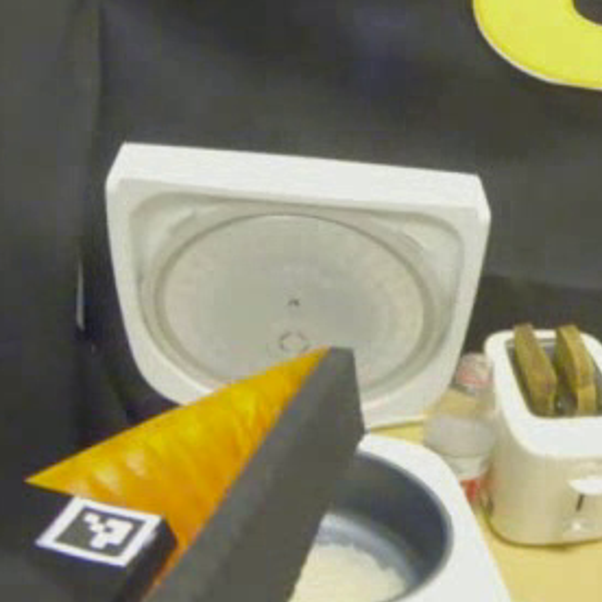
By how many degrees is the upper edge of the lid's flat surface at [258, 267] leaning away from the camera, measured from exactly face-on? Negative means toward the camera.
-41

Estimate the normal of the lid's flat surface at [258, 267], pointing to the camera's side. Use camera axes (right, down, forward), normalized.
(0.01, 0.69, -0.72)

